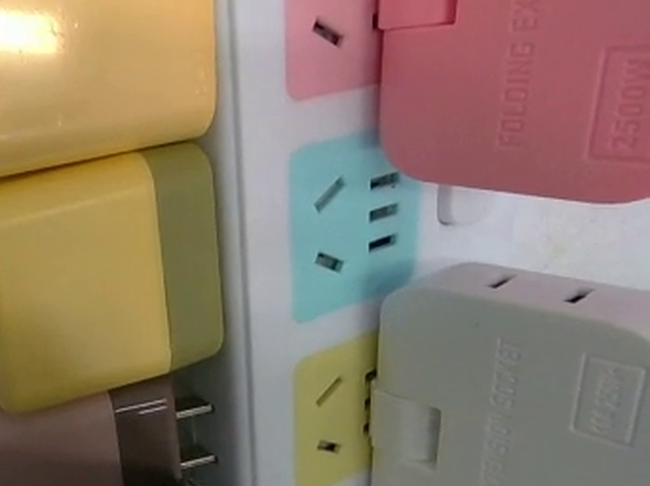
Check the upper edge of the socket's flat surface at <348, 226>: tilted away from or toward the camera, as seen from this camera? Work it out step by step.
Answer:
Normal (right, down, forward): (0.65, 0.20, -0.73)
Result: Toward the camera.
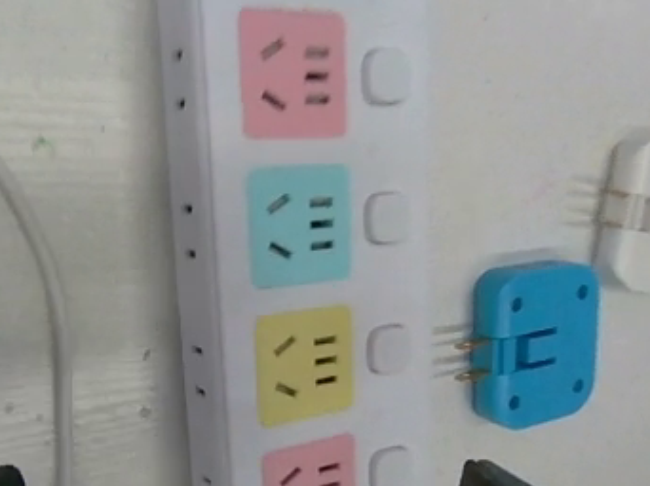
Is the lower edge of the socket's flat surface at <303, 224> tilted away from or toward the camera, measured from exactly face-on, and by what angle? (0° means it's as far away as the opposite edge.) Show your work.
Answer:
Normal (right, down, forward): (0.52, 0.06, -0.85)
Result: 3 deg away from the camera.
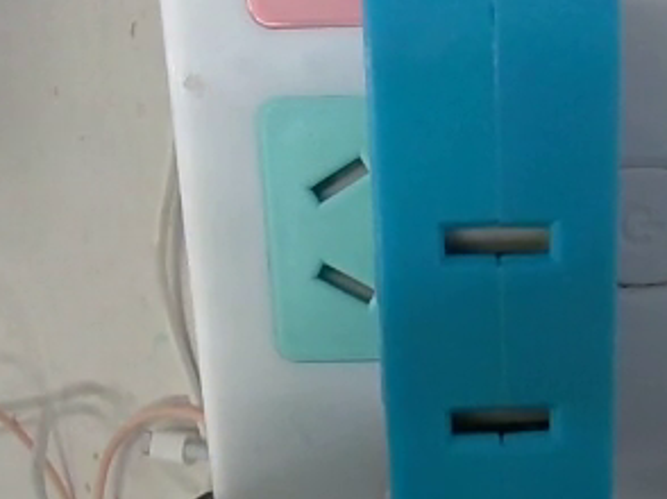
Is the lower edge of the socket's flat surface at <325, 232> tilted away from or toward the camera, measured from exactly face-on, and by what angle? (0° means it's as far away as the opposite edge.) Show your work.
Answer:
Normal (right, down, forward): (-0.22, 0.07, -0.97)
Result: 3 deg away from the camera.
